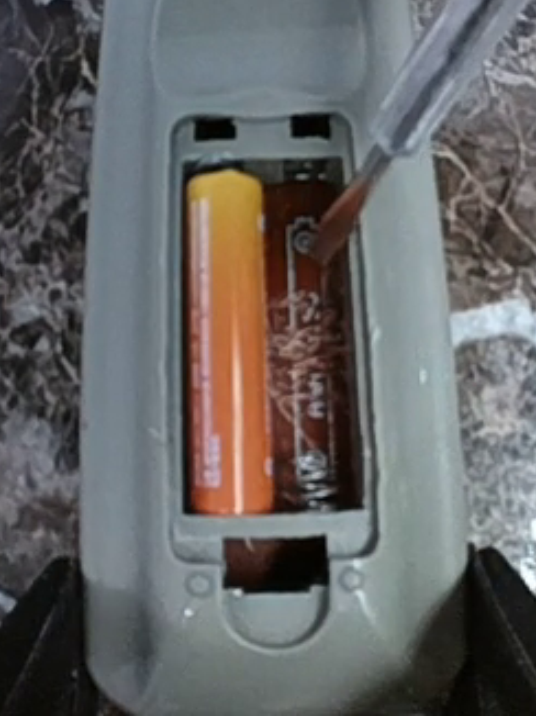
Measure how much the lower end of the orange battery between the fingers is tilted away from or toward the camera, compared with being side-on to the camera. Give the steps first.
Ends: lower (231, 514); upper (225, 170)
Axis, upper to lower (right, down, forward): [0.03, 0.99, -0.10]
Result: toward by 7 degrees
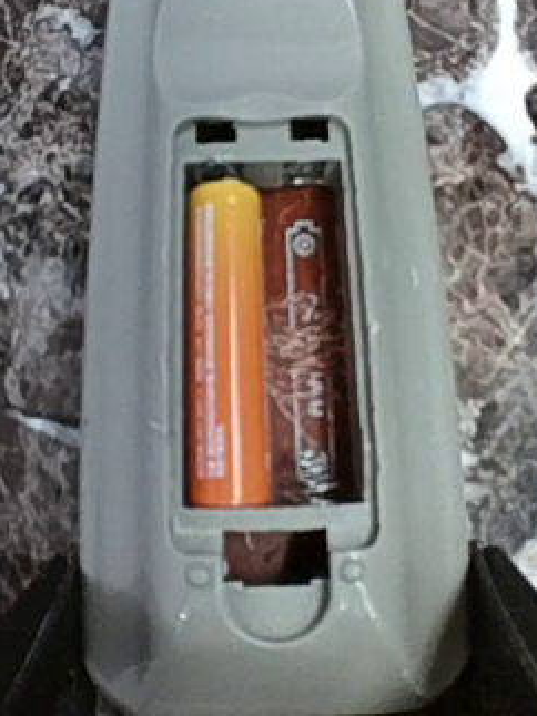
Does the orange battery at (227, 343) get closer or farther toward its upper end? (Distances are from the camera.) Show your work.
Ends: upper (224, 178); lower (231, 507)
Axis, lower to upper (right, down, forward): [-0.04, -0.97, 0.25]
Result: farther
